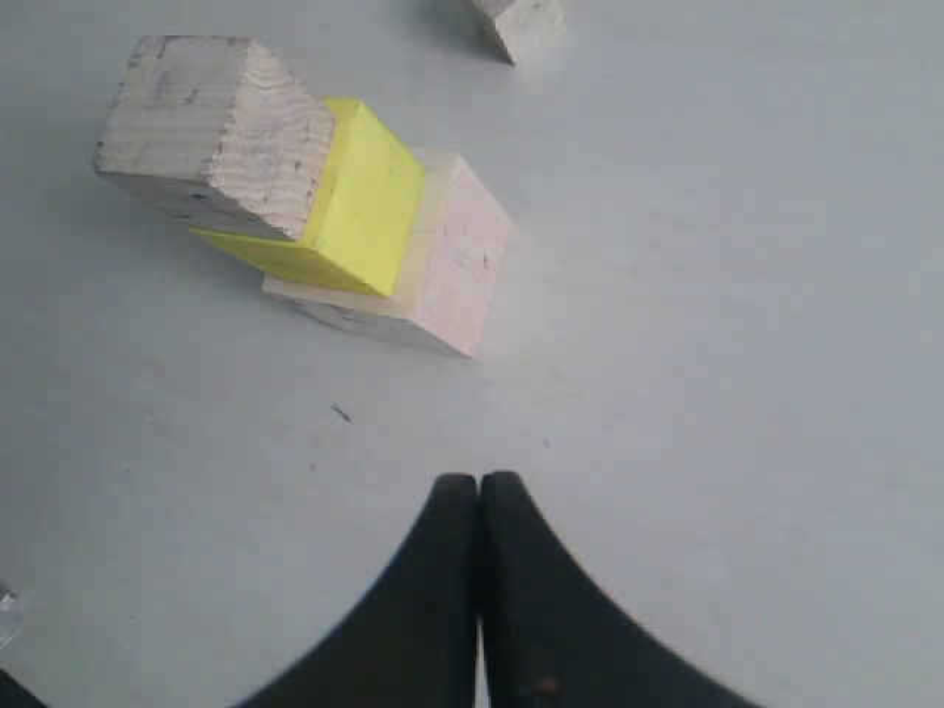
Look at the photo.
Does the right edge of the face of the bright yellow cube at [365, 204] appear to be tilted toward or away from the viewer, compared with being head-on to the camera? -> away
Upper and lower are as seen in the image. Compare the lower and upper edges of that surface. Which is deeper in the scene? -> lower
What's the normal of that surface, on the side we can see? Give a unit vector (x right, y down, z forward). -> x=0.89, y=0.18, z=-0.41
